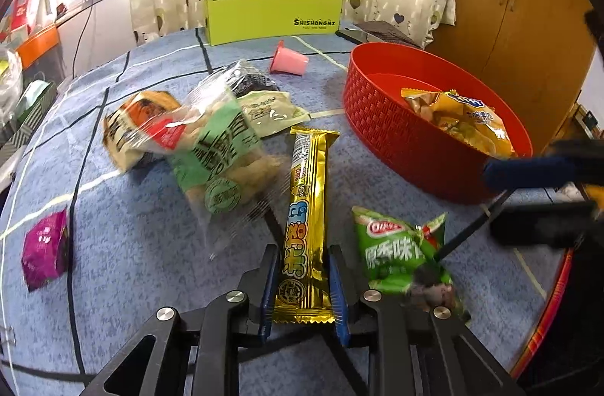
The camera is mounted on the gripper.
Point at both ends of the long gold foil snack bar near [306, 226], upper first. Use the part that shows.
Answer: [311, 127] and [300, 324]
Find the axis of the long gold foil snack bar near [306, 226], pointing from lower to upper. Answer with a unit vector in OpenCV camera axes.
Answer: x=0.06, y=-0.88, z=0.48
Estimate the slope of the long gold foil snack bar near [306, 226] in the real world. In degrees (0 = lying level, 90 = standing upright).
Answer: 7°
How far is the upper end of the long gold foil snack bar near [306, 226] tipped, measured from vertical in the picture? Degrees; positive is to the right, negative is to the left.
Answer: 3
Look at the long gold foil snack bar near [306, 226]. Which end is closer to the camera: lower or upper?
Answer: Lower
